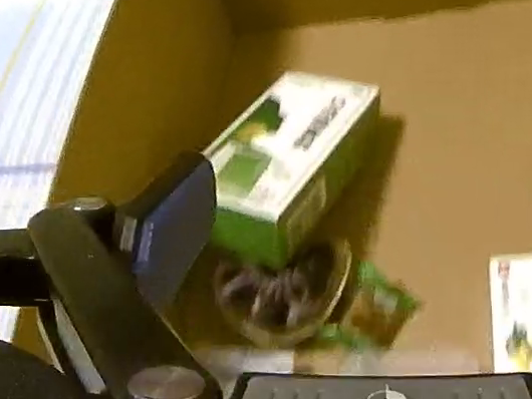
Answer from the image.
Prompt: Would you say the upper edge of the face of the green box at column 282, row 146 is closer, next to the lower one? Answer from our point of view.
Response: Nope.

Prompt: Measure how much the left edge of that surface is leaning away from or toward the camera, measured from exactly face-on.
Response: 7 degrees away.

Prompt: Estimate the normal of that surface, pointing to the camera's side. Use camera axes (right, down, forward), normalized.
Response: x=-0.09, y=-0.77, z=-0.63

